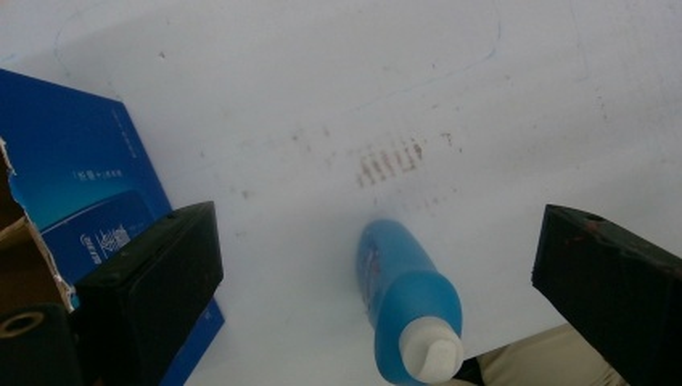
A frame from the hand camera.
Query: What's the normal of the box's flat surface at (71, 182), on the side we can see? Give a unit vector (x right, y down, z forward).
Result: (0.93, -0.36, 0.02)
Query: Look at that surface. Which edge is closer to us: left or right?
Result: The left edge
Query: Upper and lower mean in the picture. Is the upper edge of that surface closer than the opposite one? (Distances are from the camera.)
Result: No
